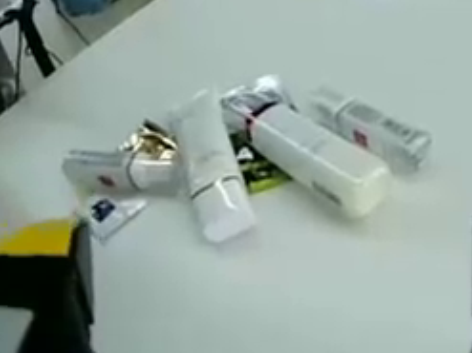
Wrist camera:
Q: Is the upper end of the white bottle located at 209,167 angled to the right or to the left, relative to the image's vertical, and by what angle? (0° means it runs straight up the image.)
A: left by 15°
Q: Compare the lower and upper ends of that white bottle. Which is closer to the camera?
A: lower
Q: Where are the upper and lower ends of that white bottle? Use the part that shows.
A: 191,94 and 230,239
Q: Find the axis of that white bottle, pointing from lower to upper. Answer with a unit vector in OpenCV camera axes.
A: x=-0.22, y=-0.65, z=0.72
